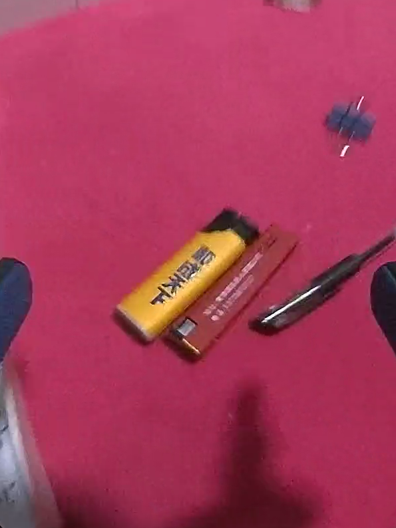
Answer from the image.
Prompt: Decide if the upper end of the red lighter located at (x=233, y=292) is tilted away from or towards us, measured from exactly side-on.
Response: away

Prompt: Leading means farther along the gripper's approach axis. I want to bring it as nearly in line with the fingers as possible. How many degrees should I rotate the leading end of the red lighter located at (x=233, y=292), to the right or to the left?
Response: turn it 44° left

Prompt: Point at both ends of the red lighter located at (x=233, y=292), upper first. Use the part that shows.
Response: (x=286, y=230) and (x=178, y=352)

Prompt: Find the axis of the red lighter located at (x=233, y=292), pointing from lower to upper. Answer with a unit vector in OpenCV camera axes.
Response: [0.64, -0.66, 0.39]

